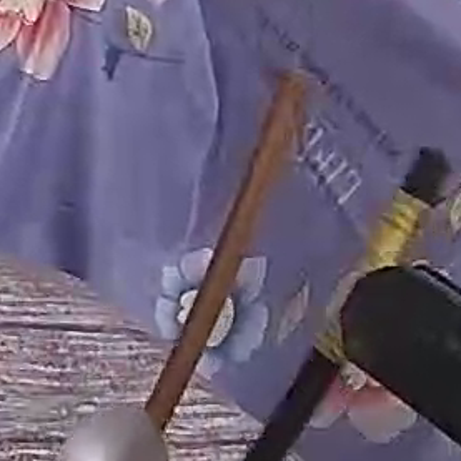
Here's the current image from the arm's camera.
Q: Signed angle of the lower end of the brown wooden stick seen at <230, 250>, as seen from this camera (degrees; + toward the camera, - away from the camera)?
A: 4
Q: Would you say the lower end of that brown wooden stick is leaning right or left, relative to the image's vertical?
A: Left.
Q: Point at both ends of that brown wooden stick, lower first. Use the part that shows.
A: <150, 425> and <298, 69>
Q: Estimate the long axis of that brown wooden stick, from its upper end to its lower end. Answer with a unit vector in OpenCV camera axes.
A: [-0.38, 0.92, -0.09]
